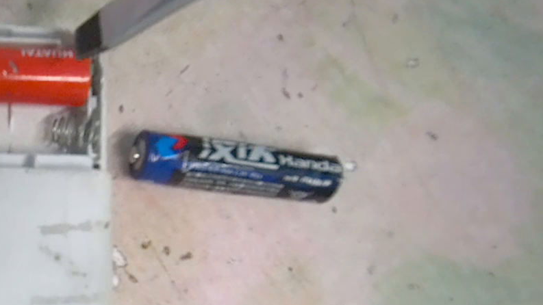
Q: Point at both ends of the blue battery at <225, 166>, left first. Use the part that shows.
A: <129, 154> and <341, 182>
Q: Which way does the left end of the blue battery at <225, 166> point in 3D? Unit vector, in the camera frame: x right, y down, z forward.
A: [-0.81, -0.17, -0.56]
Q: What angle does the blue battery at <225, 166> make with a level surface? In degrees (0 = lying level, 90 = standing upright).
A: 1 degree
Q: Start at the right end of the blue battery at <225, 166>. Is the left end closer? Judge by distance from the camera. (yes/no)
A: yes
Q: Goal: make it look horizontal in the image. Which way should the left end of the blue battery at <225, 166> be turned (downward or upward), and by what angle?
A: turn it downward by 8 degrees
